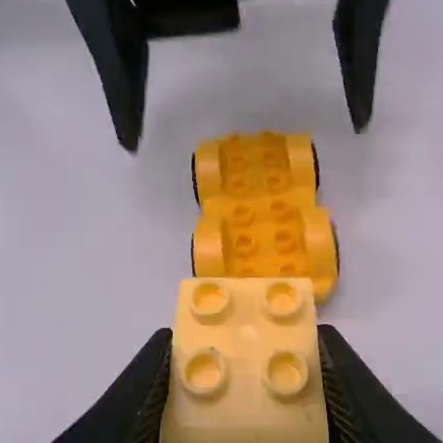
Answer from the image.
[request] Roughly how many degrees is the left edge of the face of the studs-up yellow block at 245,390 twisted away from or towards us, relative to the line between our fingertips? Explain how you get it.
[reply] Normal (right, down, forward): x=-0.08, y=-0.62, z=-0.78
Line between the fingertips: x=1.00, y=-0.01, z=-0.07
Result: 1° away
